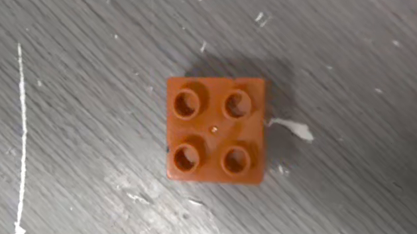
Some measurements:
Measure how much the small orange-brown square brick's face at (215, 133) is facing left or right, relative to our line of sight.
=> Left by 13°.
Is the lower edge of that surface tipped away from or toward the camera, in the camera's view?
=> Away from the camera.
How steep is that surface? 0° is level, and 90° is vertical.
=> 1°.
